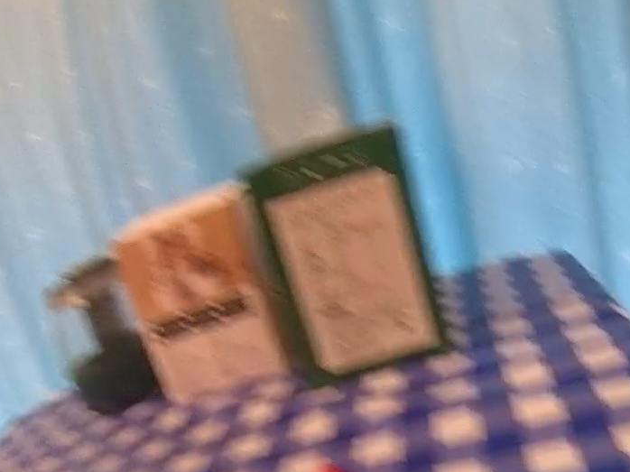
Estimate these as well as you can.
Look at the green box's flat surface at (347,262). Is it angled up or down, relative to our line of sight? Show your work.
Normal (right, down, forward): x=-0.09, y=0.19, z=-0.98
Result: down
